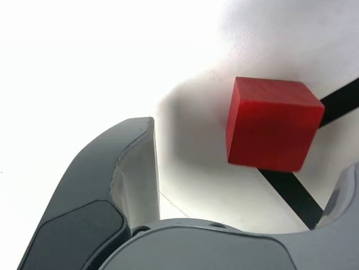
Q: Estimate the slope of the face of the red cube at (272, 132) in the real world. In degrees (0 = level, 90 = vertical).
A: 3°
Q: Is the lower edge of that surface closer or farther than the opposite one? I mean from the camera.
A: farther
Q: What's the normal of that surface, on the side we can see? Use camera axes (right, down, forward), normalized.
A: x=-0.14, y=0.47, z=-0.87
